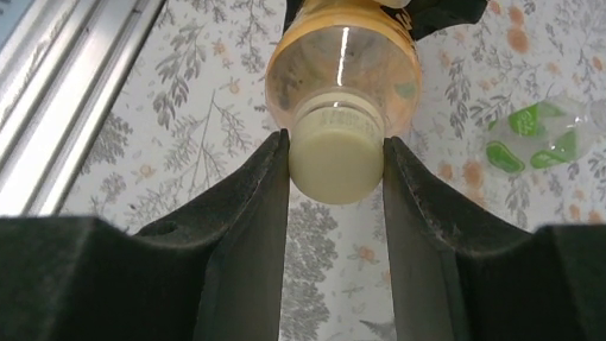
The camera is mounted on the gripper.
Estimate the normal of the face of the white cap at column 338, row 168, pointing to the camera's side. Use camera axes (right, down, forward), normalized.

(-0.07, 0.56, -0.83)

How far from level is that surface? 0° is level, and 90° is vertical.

51 degrees

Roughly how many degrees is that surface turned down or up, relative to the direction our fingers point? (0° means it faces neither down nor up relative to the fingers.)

26 degrees up

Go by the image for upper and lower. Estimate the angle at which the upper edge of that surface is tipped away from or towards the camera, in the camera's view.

34 degrees towards

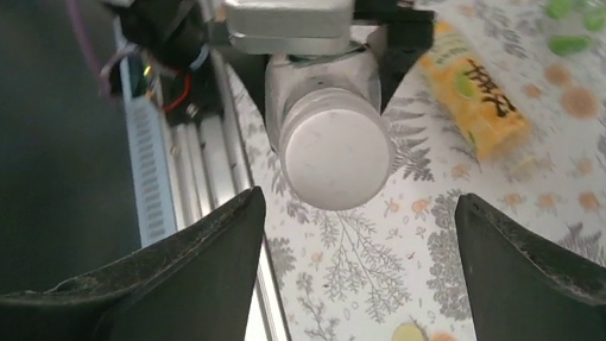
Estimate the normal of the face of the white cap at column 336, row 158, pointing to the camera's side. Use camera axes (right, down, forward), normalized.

(0.02, 0.32, -0.95)

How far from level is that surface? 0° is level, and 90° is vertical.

42 degrees

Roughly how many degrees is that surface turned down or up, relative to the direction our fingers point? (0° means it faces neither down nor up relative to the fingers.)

34 degrees up

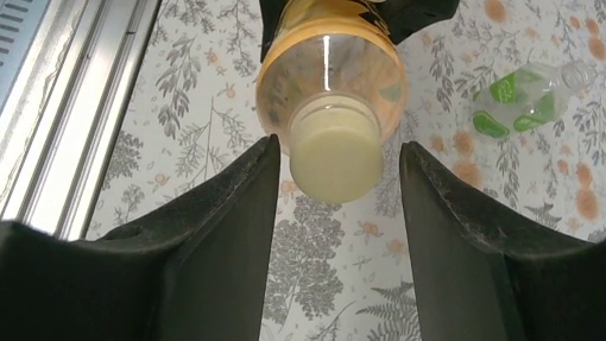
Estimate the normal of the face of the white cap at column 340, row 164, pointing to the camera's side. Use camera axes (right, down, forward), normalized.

(-0.06, 0.64, -0.77)

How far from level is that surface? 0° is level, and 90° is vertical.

55 degrees

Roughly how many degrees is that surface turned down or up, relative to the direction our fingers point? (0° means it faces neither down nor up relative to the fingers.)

20 degrees up

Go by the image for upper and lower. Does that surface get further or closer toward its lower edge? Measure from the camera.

further

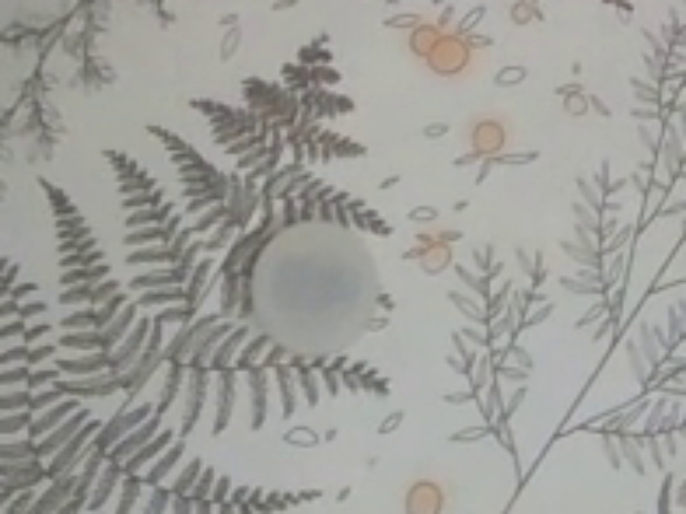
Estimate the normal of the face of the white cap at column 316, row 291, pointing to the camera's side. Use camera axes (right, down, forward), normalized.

(0.09, -0.05, -0.99)

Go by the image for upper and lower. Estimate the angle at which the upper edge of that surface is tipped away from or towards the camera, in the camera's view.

2 degrees away

